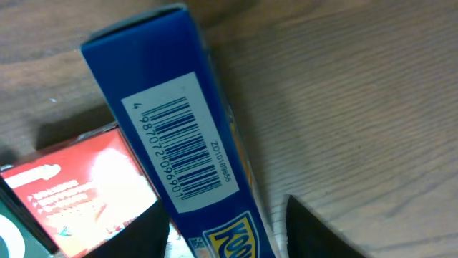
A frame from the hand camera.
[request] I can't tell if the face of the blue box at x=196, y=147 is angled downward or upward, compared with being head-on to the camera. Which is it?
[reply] Down
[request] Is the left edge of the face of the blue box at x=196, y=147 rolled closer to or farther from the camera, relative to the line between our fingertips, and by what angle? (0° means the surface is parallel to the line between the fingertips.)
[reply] 8 deg closer
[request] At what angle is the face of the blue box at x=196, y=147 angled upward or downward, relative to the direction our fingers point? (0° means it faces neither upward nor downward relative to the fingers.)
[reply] 9 deg up
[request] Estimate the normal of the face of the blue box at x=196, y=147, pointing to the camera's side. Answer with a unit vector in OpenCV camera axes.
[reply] (0.14, 0.28, -0.95)
